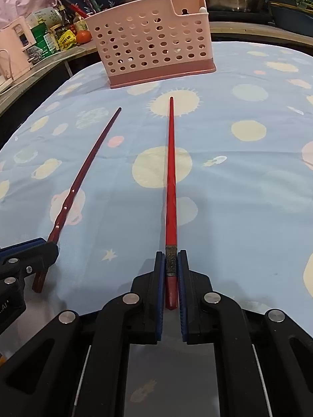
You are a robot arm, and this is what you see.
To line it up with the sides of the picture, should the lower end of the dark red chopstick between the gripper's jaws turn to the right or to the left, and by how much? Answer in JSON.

{"turn": "none", "degrees": 0}

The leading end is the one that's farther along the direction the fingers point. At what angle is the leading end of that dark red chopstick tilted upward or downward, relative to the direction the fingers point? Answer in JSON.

{"direction": "up", "degrees": 41}

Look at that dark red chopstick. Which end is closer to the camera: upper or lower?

The lower end.

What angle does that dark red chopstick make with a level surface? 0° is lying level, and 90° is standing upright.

1 deg.

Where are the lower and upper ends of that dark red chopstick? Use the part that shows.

[171, 309] and [171, 96]

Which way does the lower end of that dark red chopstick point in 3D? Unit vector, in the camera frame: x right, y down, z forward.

(-0.04, 0.83, -0.55)

